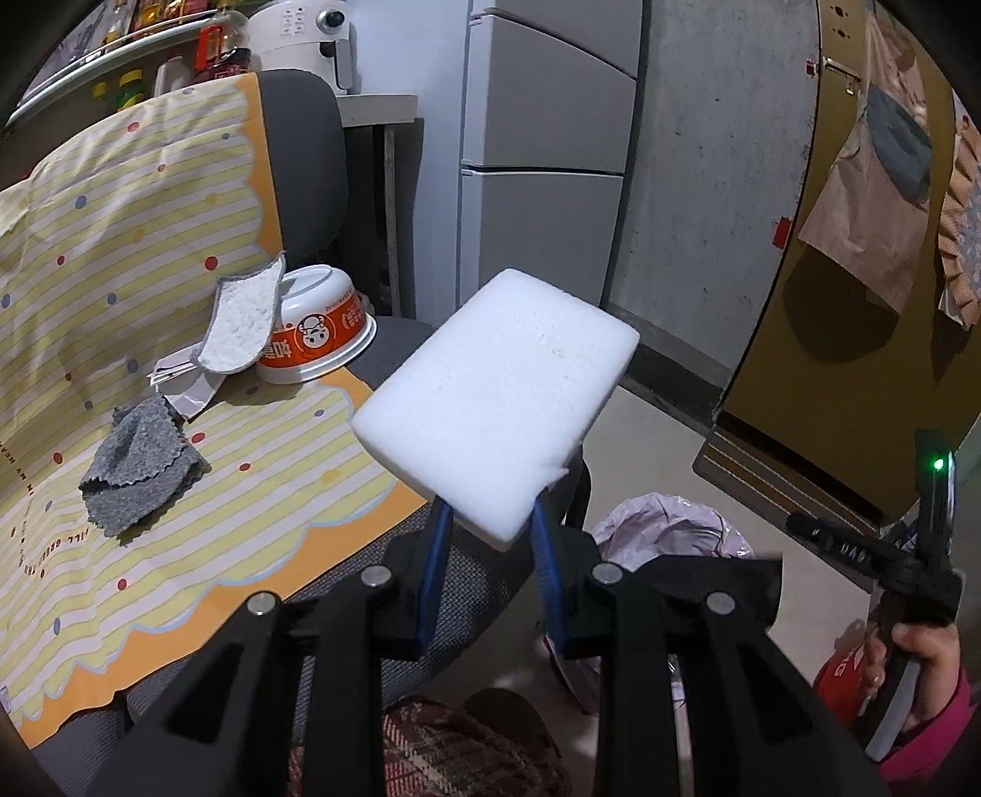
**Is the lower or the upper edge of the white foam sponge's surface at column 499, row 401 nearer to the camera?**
Lower

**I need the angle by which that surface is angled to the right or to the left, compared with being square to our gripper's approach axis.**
Right by 2 degrees

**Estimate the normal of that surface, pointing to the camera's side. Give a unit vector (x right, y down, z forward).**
[0.04, -0.52, -0.85]

